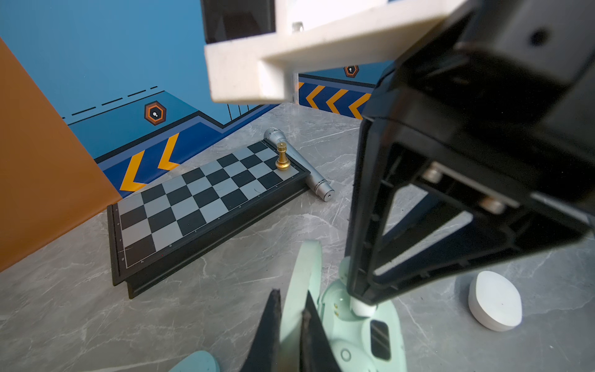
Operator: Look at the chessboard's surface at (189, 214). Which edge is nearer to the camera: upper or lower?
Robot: Lower.
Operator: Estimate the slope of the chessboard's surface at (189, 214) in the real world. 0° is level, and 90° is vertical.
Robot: 0 deg.
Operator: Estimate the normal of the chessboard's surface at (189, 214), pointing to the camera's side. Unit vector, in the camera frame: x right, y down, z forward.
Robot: (-0.03, -0.74, -0.67)
